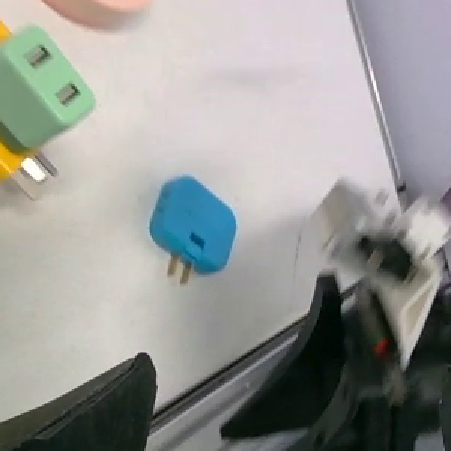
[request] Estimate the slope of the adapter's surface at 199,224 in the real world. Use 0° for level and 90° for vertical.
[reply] 2 degrees
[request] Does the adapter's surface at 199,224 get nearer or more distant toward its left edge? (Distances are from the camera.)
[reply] Nearer
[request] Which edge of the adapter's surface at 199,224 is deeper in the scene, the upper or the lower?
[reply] Upper
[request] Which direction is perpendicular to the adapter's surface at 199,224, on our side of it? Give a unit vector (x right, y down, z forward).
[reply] (0.70, -0.19, -0.69)
